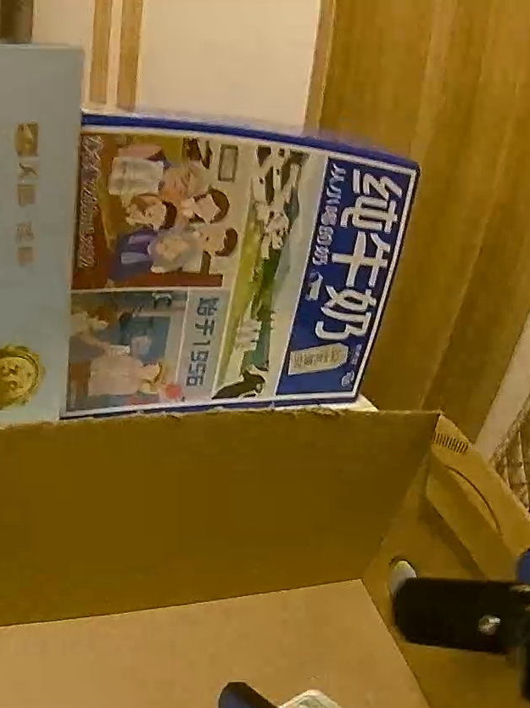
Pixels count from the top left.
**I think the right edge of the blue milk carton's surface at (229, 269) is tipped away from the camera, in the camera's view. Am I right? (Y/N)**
Y

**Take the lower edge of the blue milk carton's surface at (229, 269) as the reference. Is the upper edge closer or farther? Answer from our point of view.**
Closer.

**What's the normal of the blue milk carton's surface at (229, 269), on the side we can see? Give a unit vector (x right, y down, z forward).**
[0.46, 0.48, -0.75]

